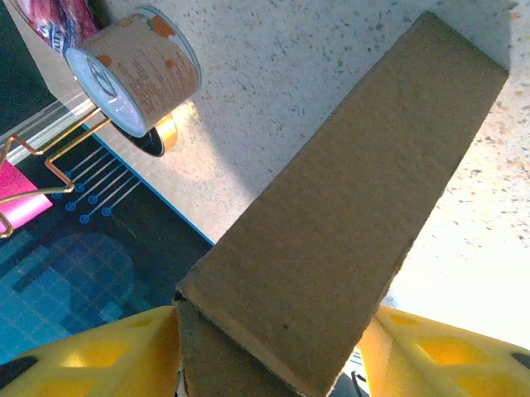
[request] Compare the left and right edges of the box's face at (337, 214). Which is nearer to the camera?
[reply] the left edge
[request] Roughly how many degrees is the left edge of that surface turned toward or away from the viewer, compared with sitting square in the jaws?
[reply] toward the viewer by 14 deg
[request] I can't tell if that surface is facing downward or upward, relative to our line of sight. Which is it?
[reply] upward
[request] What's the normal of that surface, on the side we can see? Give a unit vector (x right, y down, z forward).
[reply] [0.22, -0.38, -0.90]
